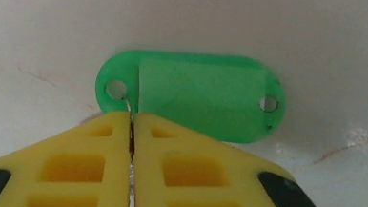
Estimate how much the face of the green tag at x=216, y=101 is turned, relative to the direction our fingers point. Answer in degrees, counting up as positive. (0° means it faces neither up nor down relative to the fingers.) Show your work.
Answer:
Normal (right, down, forward): [-0.09, 0.41, -0.91]
Fingers: [-0.11, -0.67, 0.73]
Result: 18
